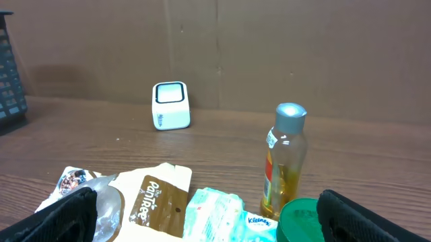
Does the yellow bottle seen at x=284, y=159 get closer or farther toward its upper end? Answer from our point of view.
closer
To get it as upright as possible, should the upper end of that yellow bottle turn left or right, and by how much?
turn it left by 1°
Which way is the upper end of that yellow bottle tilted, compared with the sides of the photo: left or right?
right
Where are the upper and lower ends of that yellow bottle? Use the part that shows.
x=293, y=103 and x=275, y=219
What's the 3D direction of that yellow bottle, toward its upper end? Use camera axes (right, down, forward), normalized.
[0.01, -0.92, -0.38]
